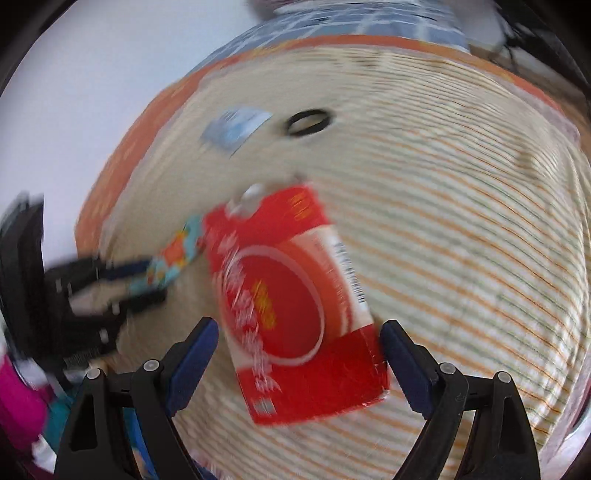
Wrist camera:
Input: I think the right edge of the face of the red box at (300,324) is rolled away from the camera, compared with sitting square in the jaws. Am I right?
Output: no
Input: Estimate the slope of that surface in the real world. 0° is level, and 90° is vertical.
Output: 3 degrees
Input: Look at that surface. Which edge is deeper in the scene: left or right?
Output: left
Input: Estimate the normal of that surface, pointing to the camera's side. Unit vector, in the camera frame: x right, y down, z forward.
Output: x=-0.31, y=-0.32, z=-0.90
